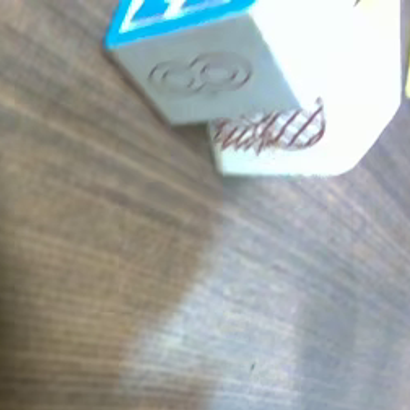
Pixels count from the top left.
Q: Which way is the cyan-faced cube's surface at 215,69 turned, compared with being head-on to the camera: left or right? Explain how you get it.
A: Normal (right, down, forward): x=-0.26, y=0.88, z=-0.40
Result: left
